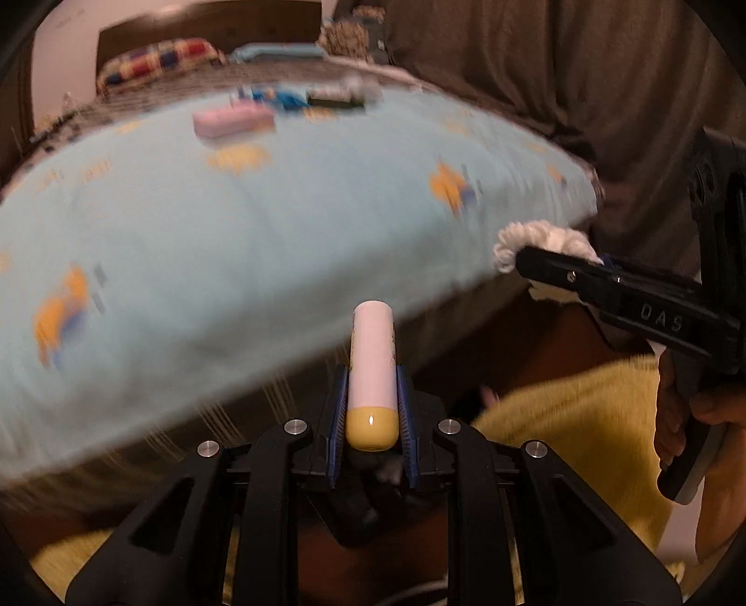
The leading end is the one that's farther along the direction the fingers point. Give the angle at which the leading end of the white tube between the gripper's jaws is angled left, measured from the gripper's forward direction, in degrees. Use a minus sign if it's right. -2
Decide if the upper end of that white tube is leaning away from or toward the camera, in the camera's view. Away from the camera
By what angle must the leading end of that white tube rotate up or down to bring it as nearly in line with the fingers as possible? Turn it 26° down
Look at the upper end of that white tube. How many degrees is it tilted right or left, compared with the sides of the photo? 2° right
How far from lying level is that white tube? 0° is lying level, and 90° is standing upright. 9°
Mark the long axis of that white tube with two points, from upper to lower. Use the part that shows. (375, 300) and (371, 452)
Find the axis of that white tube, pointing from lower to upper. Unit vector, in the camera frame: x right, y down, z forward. [0.02, -0.66, 0.75]
